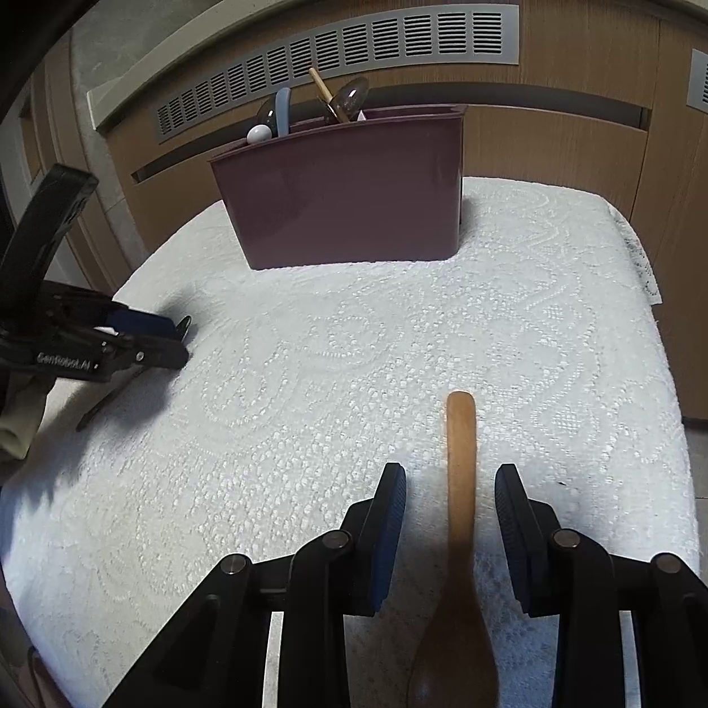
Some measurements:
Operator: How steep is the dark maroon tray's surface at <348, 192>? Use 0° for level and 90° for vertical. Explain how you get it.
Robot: Normal (right, down, forward): x=-0.25, y=0.74, z=-0.63
Up: x=-0.23, y=-0.68, z=-0.70
Result: 89°
